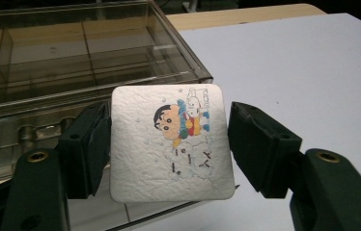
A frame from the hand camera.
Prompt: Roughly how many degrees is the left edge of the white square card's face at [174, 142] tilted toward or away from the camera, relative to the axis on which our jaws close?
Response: 2° toward the camera

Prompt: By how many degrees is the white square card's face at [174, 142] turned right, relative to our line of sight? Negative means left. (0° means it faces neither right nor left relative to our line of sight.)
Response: 7

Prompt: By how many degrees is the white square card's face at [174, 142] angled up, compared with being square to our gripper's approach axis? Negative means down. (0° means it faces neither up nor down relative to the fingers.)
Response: 33

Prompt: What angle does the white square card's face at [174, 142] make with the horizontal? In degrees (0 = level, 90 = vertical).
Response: 22°

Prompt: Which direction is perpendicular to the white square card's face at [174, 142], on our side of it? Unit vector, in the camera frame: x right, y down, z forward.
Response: [0.14, -0.26, -0.96]

